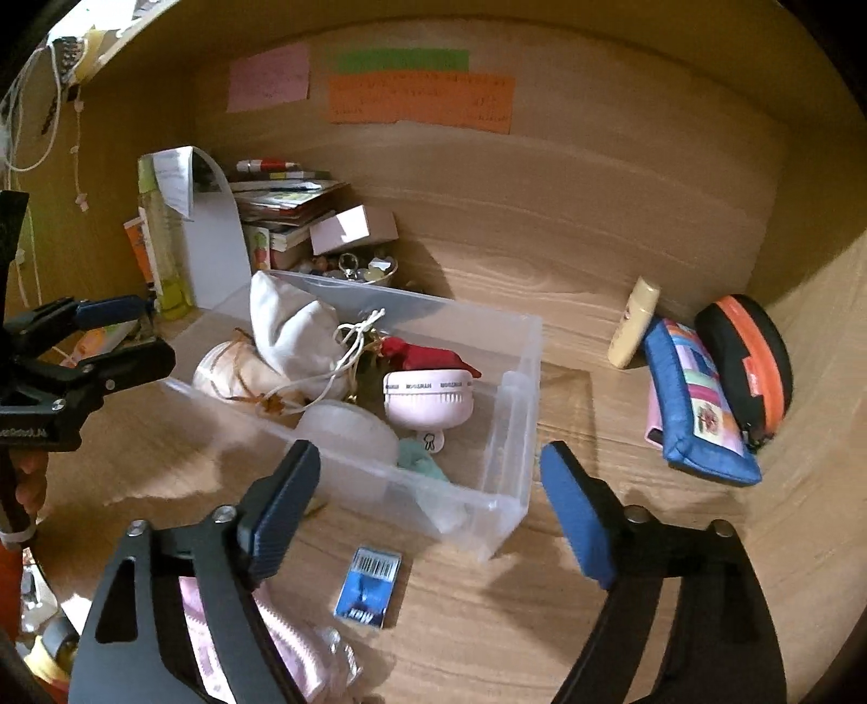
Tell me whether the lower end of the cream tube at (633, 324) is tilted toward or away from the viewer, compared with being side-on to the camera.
Away
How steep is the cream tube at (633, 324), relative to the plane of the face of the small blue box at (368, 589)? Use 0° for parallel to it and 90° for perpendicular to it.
88 degrees
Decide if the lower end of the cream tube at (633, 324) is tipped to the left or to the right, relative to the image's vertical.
Left
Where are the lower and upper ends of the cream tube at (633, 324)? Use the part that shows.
(613, 365) and (650, 282)
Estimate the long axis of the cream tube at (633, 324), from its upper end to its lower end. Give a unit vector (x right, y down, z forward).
x=-0.05, y=0.77, z=0.64
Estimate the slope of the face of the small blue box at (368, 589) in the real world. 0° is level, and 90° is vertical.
1 degree
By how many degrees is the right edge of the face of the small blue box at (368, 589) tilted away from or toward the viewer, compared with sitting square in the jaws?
Away by 3 degrees
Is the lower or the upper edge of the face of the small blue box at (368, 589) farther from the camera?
Upper
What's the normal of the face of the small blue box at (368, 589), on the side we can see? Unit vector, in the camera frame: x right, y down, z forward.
x=0.07, y=-0.79, z=-0.61
